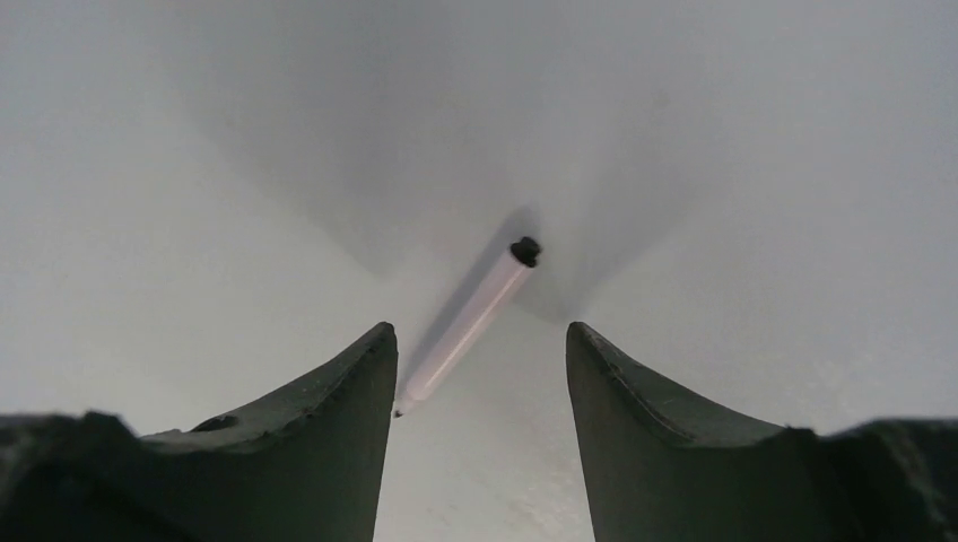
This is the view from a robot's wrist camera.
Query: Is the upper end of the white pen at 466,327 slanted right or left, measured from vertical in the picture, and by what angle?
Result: 39° right.
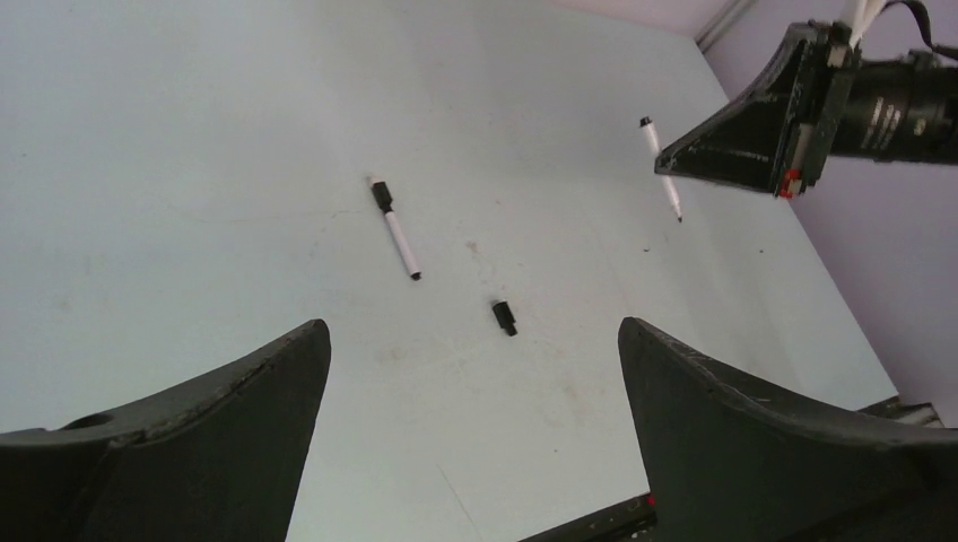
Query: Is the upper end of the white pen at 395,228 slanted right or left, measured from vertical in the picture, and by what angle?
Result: 23° left.
